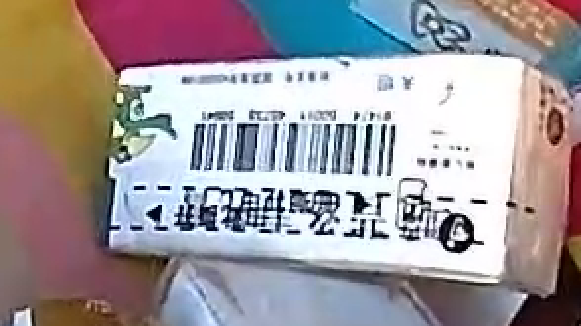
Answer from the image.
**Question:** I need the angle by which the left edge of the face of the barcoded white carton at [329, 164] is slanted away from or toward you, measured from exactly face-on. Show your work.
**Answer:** Normal (right, down, forward): (-0.49, -0.22, -0.84)
Result: away by 28°

